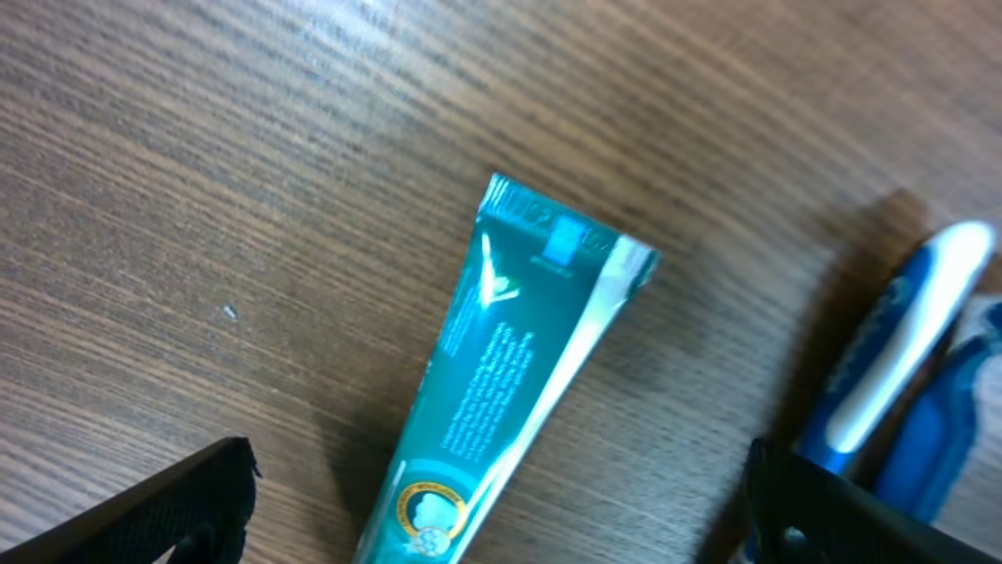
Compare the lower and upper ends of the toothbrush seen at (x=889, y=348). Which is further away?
The lower end
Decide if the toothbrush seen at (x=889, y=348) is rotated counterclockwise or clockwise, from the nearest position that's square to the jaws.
Clockwise
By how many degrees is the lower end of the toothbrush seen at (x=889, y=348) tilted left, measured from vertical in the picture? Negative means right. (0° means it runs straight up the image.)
33
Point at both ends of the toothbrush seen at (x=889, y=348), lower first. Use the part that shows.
(x=815, y=464) and (x=973, y=219)
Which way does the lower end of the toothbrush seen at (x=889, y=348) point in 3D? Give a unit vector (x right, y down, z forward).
(-0.26, 0.89, 0.36)
